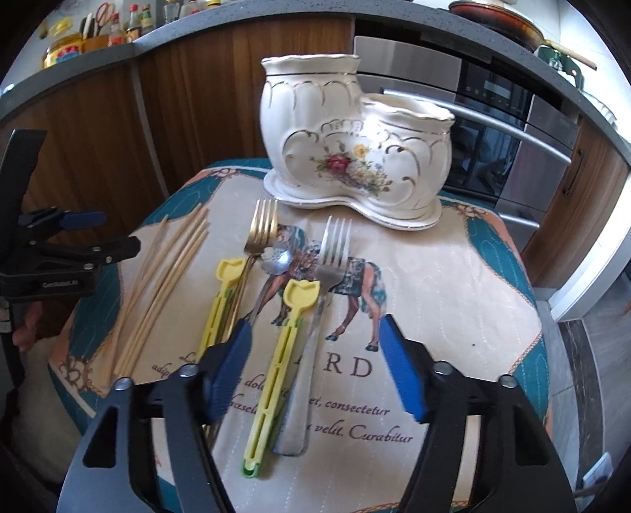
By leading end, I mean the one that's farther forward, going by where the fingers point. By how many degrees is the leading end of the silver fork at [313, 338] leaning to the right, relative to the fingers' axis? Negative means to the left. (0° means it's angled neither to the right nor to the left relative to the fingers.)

14

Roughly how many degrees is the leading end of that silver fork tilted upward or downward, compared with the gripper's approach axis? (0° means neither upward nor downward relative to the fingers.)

33 deg upward.

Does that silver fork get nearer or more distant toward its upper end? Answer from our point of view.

More distant.

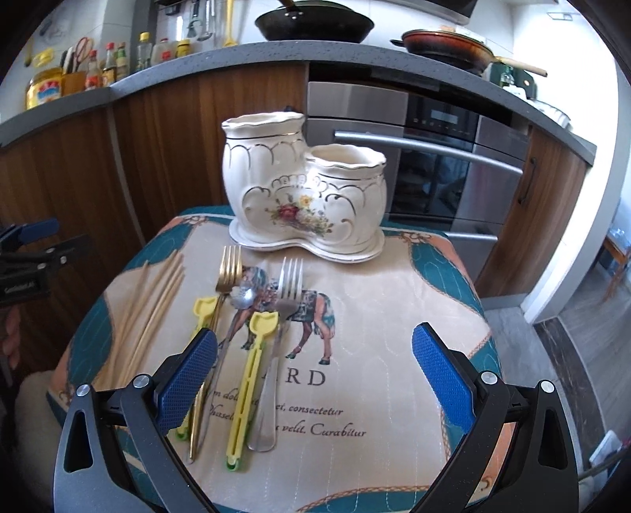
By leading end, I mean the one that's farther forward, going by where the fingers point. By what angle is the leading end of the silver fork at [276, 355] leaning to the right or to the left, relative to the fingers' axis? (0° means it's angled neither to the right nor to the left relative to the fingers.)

5 deg to the right.

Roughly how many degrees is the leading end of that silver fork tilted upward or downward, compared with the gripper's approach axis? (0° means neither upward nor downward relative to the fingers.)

24 deg upward.

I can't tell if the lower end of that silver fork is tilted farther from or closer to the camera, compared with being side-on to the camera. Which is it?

Closer to the camera.

